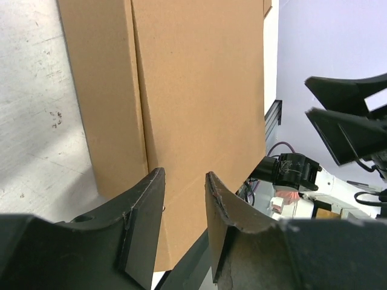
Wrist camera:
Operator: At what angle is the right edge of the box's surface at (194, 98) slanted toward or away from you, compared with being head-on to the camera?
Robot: Away by 58 deg.
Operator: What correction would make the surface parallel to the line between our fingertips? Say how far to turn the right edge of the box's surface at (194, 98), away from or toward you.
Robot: Turn it toward me by 58 deg.
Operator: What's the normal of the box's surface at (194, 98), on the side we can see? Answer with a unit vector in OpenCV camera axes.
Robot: x=0.84, y=0.12, z=-0.52
